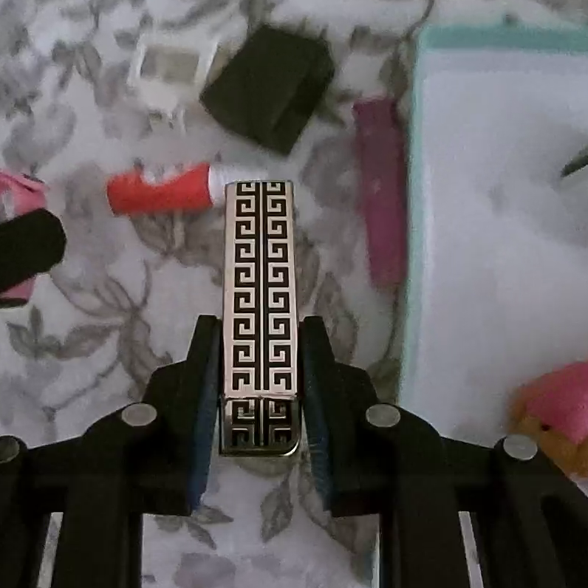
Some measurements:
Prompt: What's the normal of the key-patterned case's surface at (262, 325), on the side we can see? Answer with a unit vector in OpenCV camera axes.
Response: x=0.05, y=-0.40, z=-0.91

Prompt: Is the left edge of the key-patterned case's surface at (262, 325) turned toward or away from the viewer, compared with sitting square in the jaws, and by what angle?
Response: away from the viewer by 2°

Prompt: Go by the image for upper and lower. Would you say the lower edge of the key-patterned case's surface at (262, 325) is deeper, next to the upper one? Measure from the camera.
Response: no

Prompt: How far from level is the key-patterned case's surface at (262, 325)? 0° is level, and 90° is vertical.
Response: 24°

